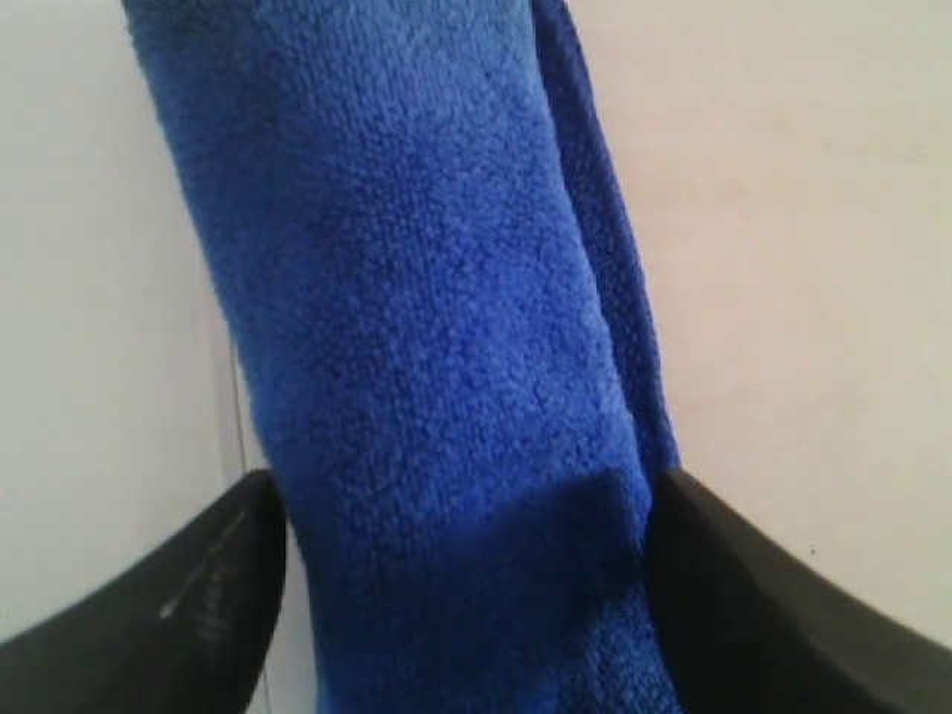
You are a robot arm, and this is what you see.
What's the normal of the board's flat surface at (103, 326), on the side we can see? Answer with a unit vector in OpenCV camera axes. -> (0.10, 0.02, -0.99)
